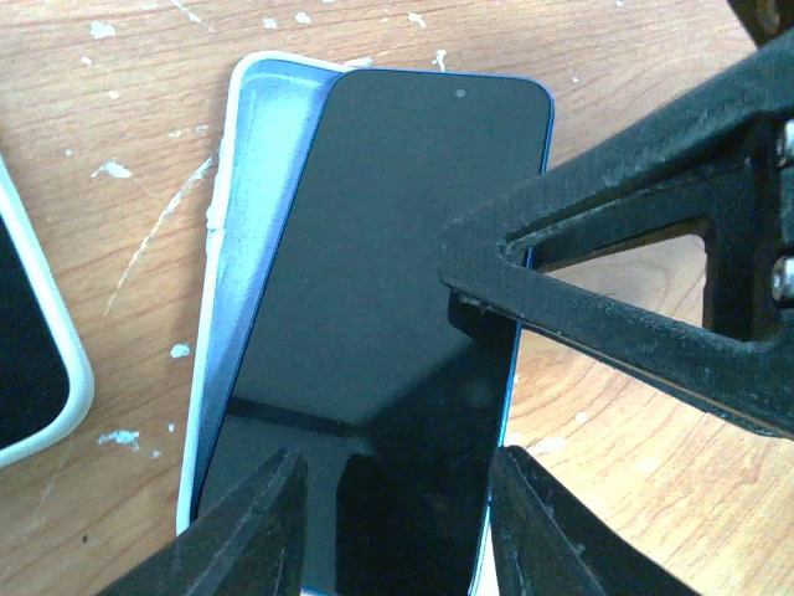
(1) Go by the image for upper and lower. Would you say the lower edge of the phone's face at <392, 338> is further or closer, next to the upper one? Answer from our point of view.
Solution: closer
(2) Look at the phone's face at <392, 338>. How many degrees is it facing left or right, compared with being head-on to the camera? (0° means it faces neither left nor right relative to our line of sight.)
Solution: left by 7°
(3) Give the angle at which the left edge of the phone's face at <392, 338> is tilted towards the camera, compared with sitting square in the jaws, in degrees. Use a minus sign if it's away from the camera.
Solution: -6
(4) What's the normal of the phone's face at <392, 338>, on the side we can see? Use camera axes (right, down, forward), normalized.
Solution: (-0.12, -0.36, -0.93)
